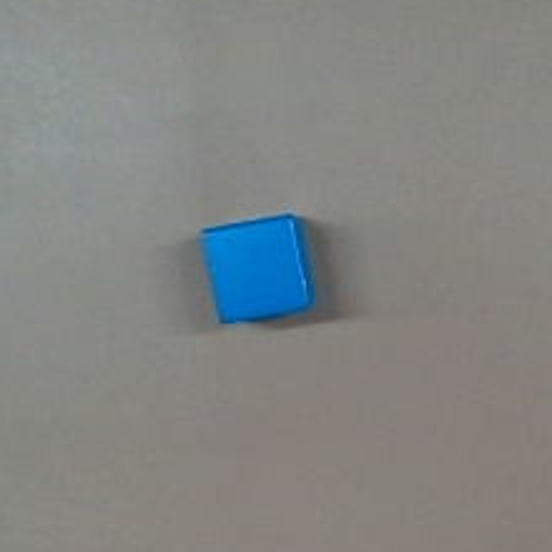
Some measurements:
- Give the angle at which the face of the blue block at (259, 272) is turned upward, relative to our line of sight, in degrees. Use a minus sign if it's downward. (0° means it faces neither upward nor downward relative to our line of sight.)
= -4
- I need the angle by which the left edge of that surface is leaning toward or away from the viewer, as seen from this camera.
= away by 8 deg
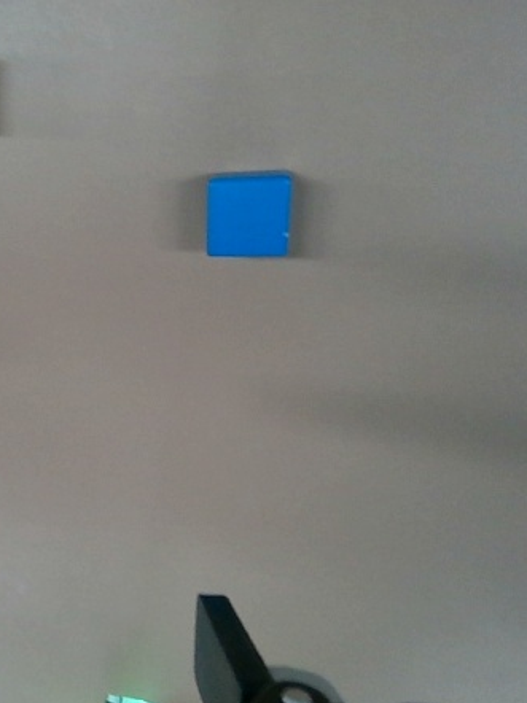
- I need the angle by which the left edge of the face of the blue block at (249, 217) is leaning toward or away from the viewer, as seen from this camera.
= away by 4 deg
